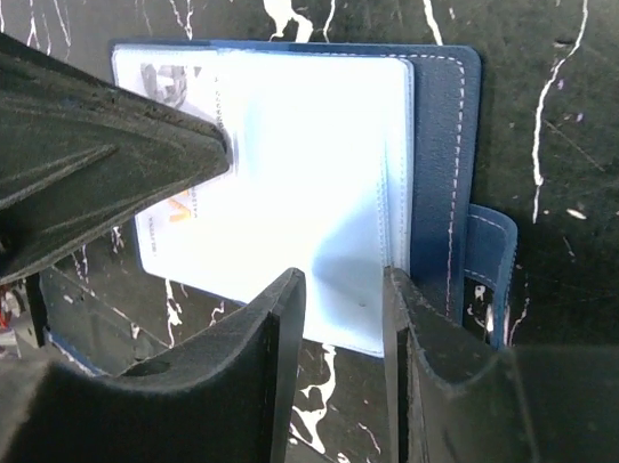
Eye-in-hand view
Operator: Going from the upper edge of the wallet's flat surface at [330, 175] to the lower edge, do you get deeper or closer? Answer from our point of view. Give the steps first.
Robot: Normal (right, down, forward): (-0.61, 0.31, -0.73)
Result: Deeper.
